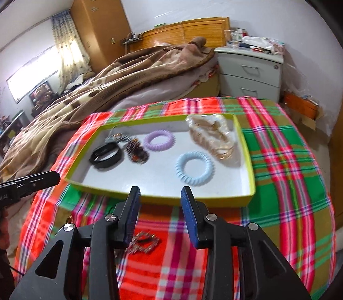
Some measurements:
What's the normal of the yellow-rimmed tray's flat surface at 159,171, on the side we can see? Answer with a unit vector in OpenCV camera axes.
(-0.18, -0.69, -0.70)
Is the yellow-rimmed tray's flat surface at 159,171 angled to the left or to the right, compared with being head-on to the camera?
Left
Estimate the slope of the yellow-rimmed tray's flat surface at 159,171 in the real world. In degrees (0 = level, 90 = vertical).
1°
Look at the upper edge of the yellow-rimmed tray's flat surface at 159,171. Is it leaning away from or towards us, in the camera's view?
Away
